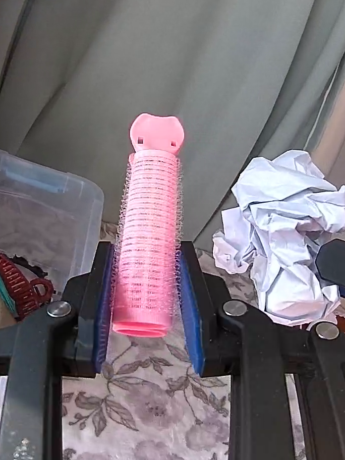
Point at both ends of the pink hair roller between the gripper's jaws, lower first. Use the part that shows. 140,336 and 159,114
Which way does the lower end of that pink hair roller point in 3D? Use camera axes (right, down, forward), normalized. [-0.03, 0.87, -0.49]
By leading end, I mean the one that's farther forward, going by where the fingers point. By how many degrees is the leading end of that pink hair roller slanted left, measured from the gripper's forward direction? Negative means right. -6
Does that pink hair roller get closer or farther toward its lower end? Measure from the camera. closer
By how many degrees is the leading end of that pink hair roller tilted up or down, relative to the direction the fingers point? up by 35 deg
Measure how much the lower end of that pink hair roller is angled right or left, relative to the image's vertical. left by 5 deg
